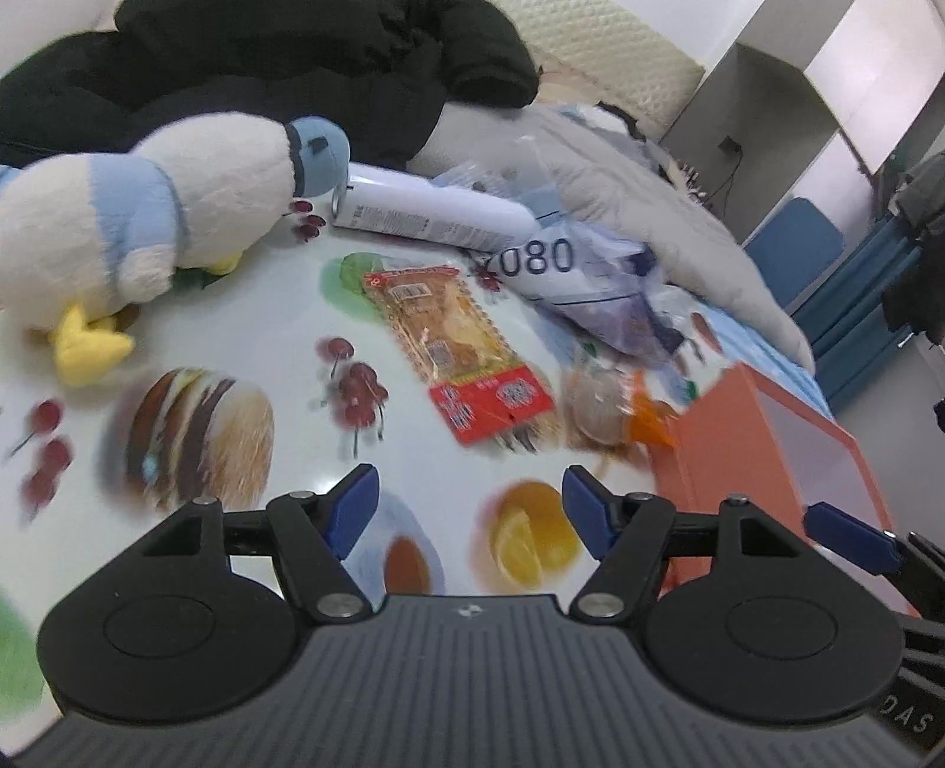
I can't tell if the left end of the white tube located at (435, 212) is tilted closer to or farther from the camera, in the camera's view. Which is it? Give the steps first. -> Ends: left (333, 195); right (536, 236)
Axis, right to left (right, down, forward): (-0.87, -0.03, -0.49)
Result: Closer
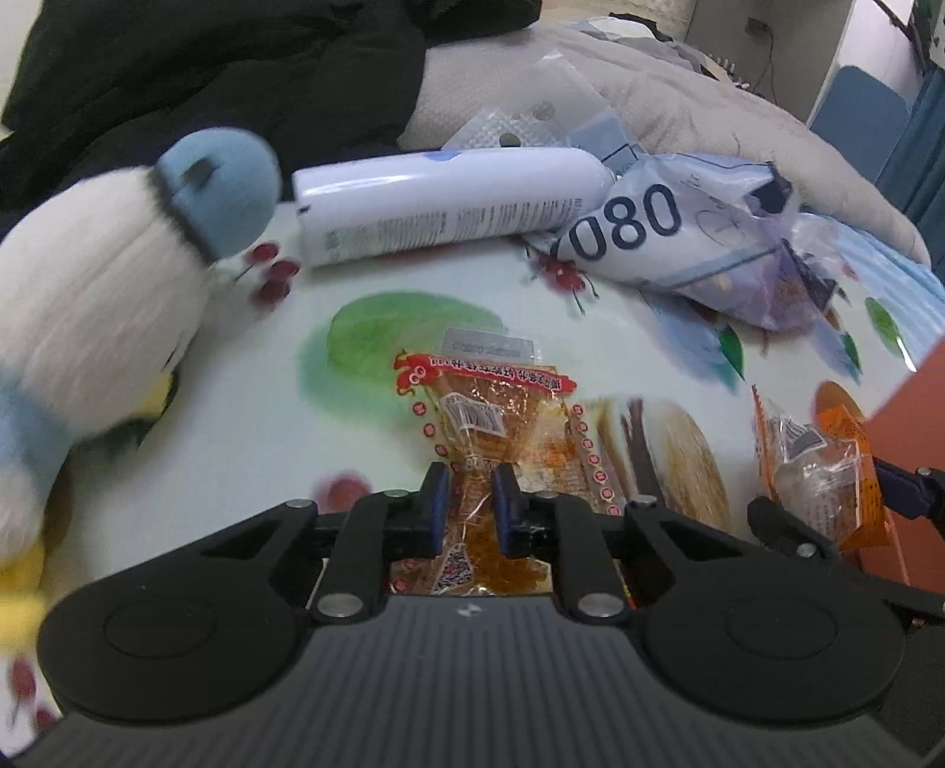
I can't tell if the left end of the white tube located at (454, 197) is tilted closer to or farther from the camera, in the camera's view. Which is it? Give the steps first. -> Ends: left (297, 227); right (614, 182)
Axis, right to left (right, down, forward): (-0.93, 0.26, -0.26)
Result: Closer
